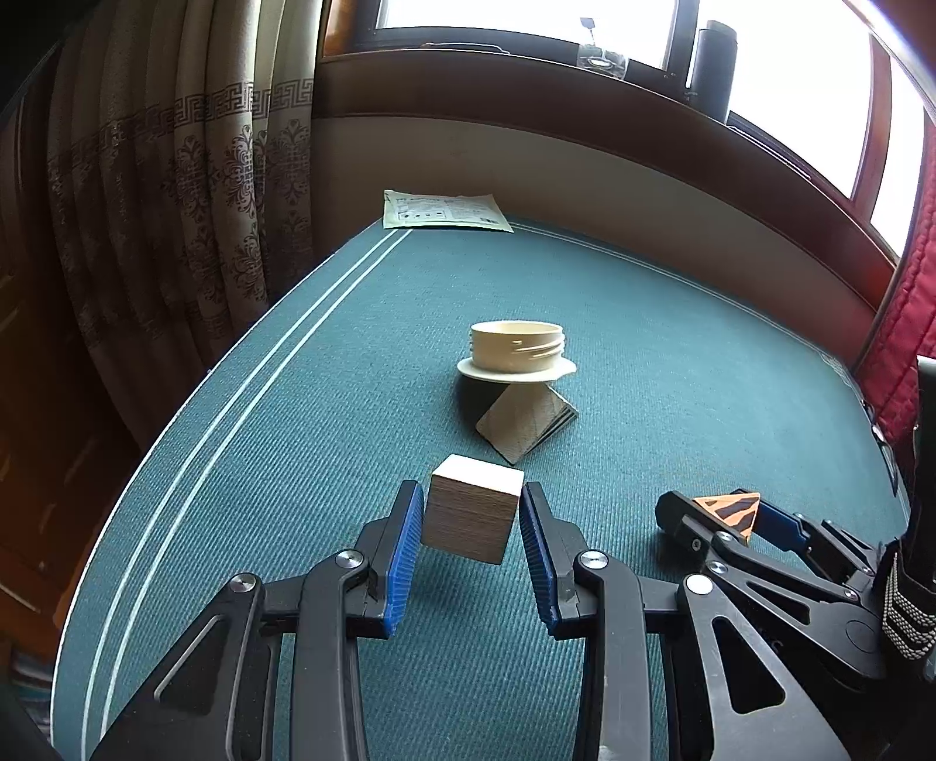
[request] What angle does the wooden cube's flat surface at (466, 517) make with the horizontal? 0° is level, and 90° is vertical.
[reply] 51 deg
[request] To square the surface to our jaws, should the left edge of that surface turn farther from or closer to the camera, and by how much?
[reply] turn it 12 deg closer to the camera
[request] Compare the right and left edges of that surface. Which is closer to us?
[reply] right
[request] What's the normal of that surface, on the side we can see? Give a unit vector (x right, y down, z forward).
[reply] x=-0.20, y=0.05, z=-0.98
